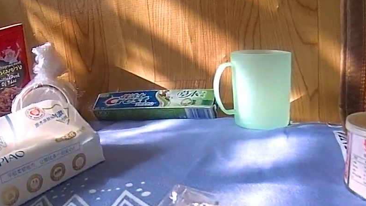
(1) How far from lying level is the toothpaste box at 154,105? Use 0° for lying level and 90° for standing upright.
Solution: 1°
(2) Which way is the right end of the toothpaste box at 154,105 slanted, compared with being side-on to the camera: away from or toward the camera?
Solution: Toward
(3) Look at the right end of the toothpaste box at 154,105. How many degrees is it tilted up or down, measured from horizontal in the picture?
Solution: Up by 2°
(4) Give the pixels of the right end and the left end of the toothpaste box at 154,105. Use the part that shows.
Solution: 217,104 and 92,108
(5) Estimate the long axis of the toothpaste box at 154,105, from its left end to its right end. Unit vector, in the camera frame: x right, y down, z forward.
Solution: x=0.96, y=-0.01, z=-0.29
